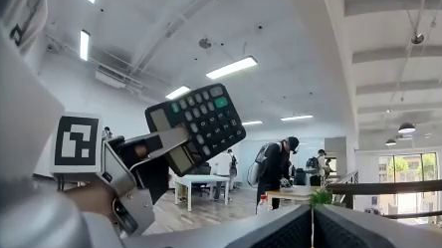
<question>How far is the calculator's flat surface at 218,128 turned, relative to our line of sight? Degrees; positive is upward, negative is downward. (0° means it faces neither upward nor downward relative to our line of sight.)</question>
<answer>1</answer>
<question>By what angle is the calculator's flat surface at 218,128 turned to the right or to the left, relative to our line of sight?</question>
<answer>20 degrees right.</answer>
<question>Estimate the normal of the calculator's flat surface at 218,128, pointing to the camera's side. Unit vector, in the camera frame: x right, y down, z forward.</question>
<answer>[0.36, -0.04, -0.93]</answer>
